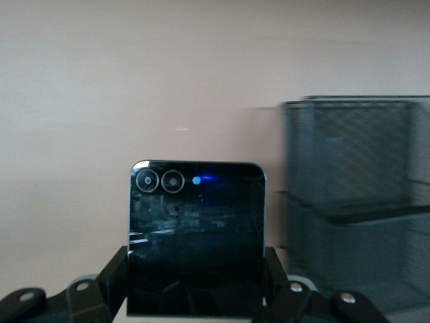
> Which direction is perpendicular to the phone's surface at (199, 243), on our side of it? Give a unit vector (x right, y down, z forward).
[-0.02, -0.06, -1.00]
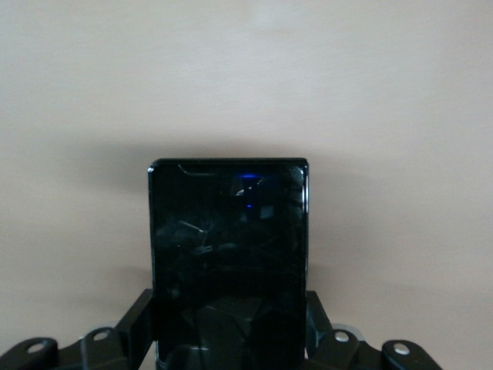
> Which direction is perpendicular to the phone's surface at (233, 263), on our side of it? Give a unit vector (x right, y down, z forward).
[-0.04, 0.09, -1.00]
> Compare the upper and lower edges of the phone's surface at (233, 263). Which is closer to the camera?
The upper edge.
